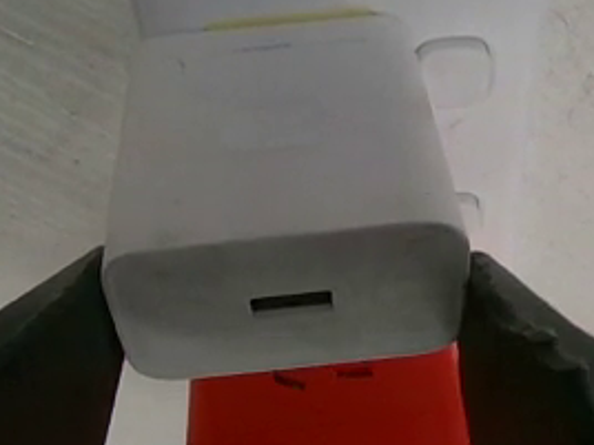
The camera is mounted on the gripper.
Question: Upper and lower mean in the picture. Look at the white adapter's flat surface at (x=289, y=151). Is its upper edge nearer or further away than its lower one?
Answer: further away

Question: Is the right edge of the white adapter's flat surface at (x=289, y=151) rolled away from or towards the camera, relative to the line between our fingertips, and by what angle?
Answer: 5° towards

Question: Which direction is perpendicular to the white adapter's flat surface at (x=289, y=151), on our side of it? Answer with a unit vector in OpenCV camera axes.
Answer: (-0.10, -0.66, -0.74)

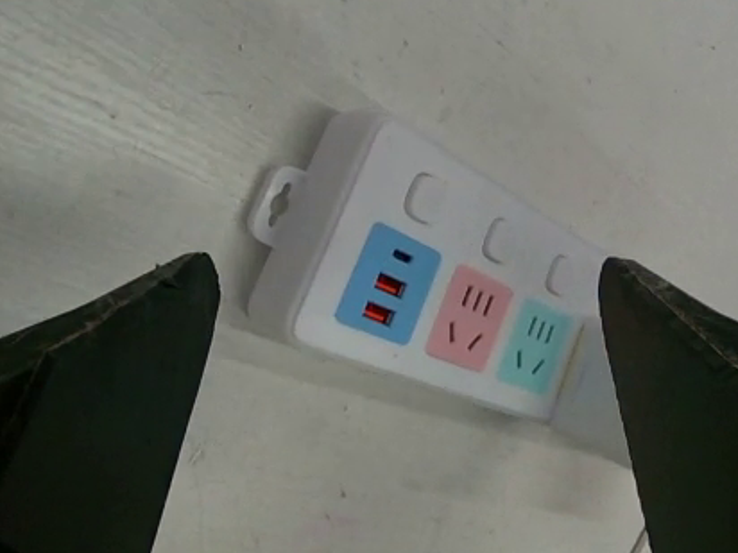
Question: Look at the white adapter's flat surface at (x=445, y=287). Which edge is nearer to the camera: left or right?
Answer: left

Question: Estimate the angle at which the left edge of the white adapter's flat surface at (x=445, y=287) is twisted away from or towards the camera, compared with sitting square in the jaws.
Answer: 41° towards

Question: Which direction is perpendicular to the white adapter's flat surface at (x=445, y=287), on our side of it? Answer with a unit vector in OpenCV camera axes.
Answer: (0.58, 0.22, -0.79)

